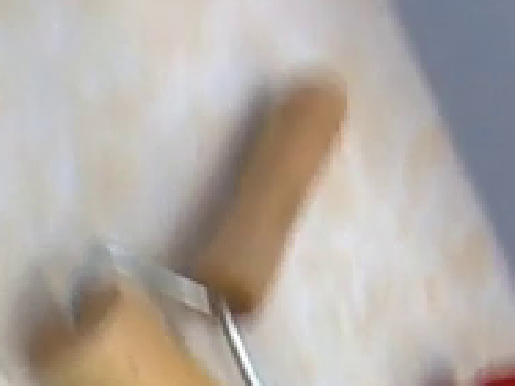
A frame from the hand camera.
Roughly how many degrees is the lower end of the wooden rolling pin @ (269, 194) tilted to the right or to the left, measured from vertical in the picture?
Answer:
25° to the left
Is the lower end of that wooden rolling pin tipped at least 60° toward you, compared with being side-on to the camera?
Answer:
nope
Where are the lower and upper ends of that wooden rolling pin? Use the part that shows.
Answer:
(217, 305) and (326, 74)
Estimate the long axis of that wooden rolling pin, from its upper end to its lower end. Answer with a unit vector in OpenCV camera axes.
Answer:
[-0.27, 0.68, -0.68]
